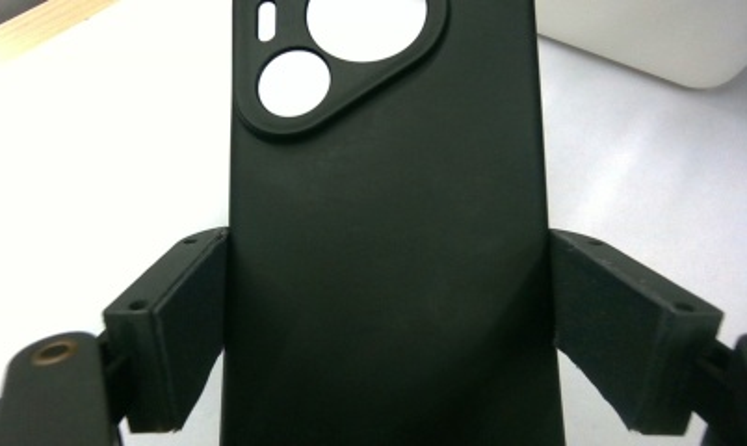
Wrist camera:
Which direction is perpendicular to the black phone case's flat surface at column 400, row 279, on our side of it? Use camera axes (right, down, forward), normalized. [-0.03, -0.05, -1.00]
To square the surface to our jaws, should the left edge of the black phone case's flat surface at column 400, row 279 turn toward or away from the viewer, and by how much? Turn it 4 degrees toward the viewer
